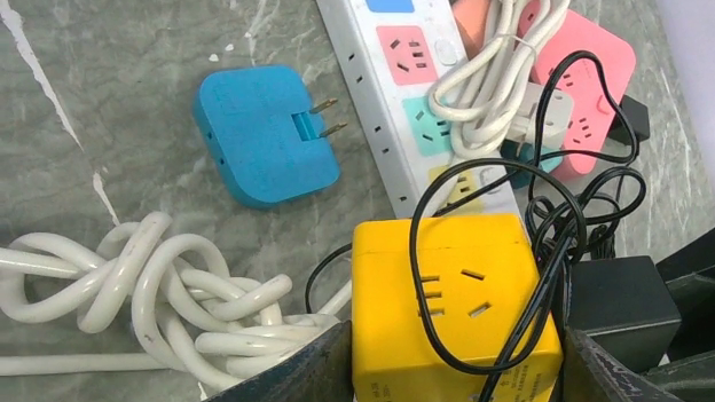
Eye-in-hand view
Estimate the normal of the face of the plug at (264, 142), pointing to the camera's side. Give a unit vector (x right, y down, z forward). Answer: x=0.48, y=-0.23, z=-0.85
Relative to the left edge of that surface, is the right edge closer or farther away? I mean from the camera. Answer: Farther away.
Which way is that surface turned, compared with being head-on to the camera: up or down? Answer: Up.
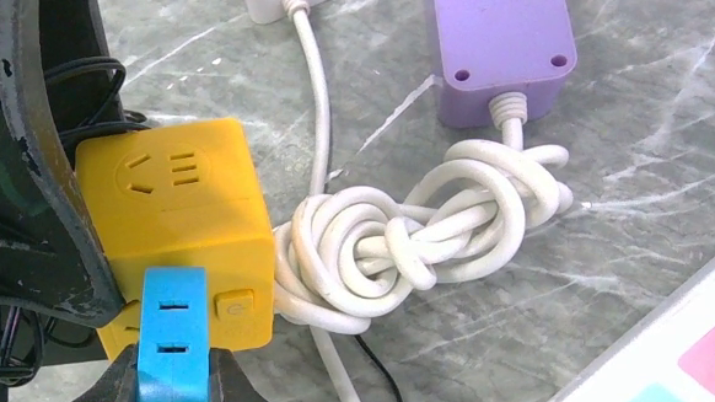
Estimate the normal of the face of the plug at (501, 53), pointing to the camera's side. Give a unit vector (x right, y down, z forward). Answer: x=-0.07, y=-0.39, z=-0.92
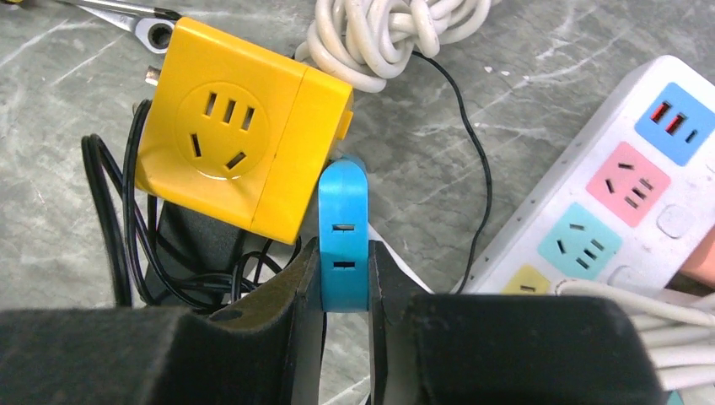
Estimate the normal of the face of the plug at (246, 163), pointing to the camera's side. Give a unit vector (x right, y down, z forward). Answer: x=0.01, y=0.17, z=-0.98
